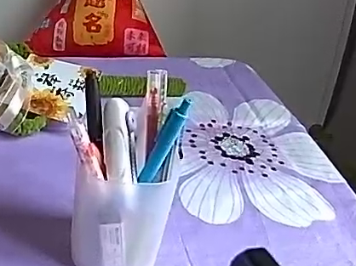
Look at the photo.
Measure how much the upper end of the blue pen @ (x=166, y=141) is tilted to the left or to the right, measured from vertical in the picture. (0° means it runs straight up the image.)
To the right by 27 deg.
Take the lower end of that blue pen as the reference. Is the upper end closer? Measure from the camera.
Yep.
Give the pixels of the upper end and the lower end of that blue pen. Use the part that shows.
(x=188, y=97) and (x=144, y=184)
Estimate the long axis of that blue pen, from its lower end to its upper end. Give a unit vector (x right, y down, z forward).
x=0.40, y=-0.79, z=-0.47
